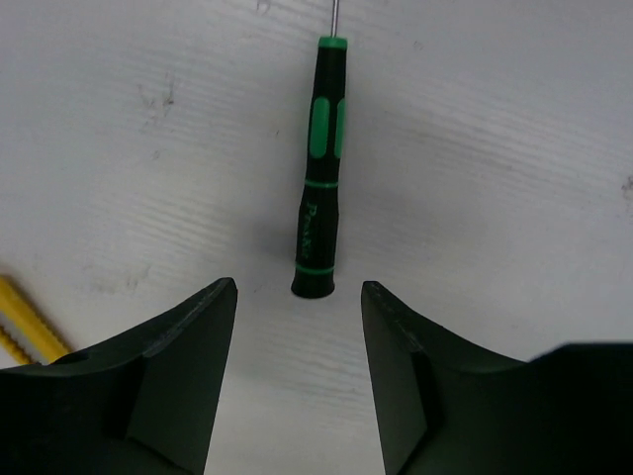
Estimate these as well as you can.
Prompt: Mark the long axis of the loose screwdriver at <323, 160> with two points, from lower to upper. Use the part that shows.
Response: <311, 298> and <336, 0>

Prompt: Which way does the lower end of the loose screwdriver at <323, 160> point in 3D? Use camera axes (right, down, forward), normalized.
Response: x=-0.08, y=0.95, z=0.31

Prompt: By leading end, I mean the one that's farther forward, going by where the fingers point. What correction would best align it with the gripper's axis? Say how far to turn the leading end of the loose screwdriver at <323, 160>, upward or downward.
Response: turn it 59° down

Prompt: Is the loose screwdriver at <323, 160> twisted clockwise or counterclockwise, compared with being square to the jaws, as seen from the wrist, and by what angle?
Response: 5° CW

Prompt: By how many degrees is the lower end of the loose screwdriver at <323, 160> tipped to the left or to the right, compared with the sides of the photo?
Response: 5° left

